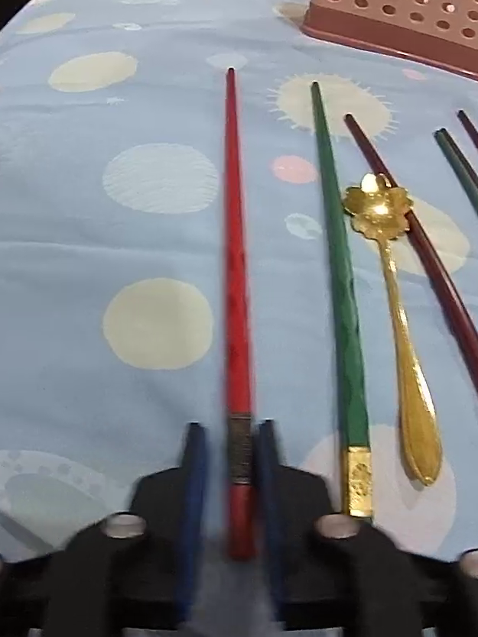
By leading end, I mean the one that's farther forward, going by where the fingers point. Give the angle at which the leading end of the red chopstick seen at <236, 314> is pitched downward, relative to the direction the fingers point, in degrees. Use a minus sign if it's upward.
-41
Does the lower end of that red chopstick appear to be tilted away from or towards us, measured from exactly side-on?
towards
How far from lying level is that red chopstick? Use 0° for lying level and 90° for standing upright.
0°
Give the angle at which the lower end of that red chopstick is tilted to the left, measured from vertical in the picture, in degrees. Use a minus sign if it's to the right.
-1
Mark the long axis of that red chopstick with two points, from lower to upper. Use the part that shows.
<242, 560> and <229, 69>
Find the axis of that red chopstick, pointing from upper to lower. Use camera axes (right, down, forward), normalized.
[0.02, 0.84, -0.55]
